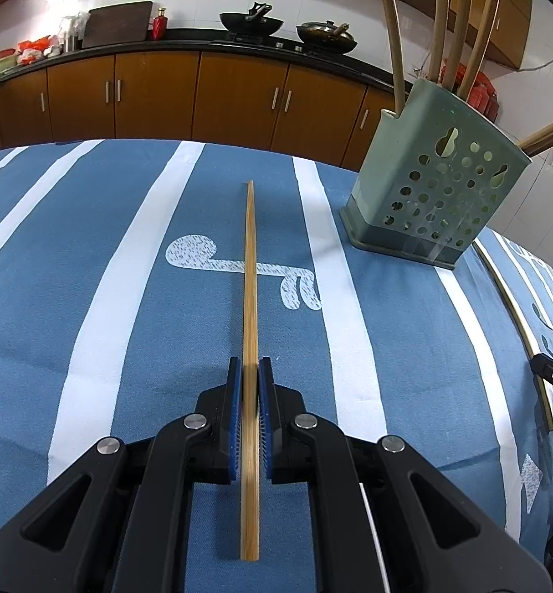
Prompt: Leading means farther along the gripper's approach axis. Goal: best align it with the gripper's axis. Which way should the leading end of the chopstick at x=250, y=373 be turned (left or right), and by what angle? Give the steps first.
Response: Ends: upper x=250, y=180; lower x=249, y=561
Axis, lower to upper (right, down, forward): (-0.06, -0.77, 0.64)
Fingers: (-0.10, -0.27, 0.96)
Result: 0°

